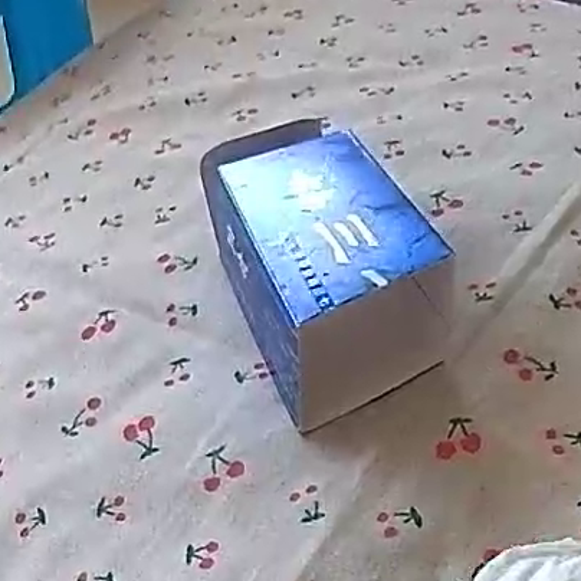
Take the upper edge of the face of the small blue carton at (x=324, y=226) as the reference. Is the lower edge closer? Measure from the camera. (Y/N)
Y
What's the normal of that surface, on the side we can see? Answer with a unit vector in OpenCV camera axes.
(-0.14, -0.78, -0.61)
